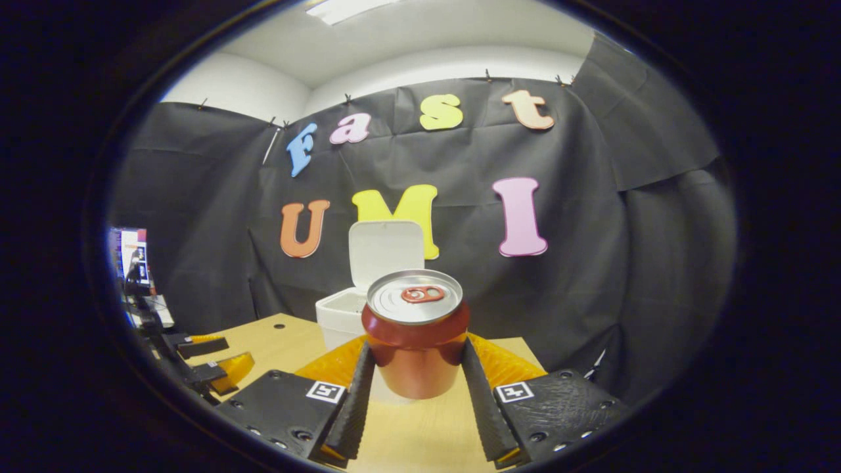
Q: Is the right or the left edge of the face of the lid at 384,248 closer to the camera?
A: Right.
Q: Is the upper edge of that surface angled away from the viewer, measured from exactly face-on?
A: No.
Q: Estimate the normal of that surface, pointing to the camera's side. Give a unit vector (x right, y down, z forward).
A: (-0.17, 0.09, -0.98)
